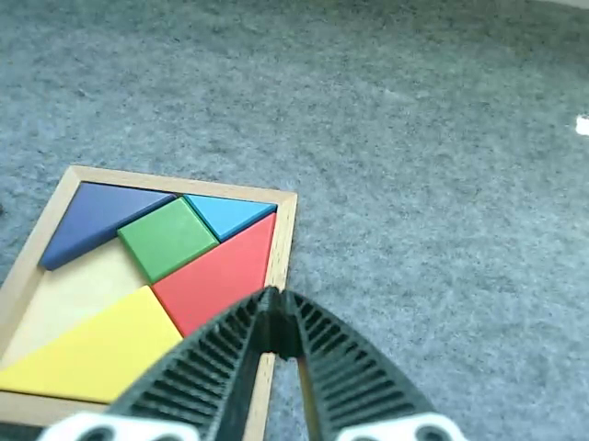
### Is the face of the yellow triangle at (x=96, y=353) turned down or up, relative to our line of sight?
up

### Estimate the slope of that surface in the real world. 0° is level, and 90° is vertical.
1 deg

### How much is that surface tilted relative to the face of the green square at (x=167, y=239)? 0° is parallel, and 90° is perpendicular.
1 deg

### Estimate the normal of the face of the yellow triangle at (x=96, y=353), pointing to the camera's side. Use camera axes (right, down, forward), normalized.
(0.05, -0.56, -0.82)

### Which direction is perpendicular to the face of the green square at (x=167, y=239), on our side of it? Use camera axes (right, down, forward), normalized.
(0.05, -0.57, -0.82)

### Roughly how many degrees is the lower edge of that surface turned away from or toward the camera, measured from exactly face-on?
33 deg toward

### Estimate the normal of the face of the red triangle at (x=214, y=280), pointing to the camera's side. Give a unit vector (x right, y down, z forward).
(0.06, -0.56, -0.83)

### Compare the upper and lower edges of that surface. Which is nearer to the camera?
lower

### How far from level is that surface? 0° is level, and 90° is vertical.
1 deg

